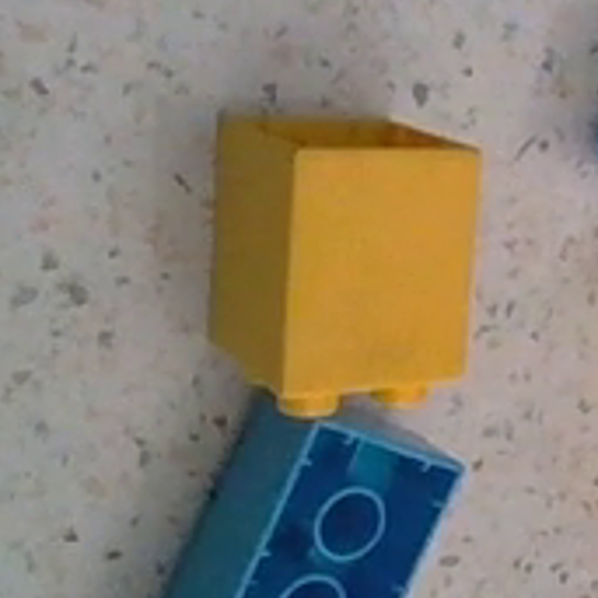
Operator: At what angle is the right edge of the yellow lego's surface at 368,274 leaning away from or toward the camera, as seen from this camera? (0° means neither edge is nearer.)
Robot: 26 deg away from the camera
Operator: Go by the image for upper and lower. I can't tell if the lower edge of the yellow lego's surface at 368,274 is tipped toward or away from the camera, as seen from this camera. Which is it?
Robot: Away from the camera
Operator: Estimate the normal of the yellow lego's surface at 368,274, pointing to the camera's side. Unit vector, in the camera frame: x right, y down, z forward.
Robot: x=0.38, y=0.24, z=-0.89
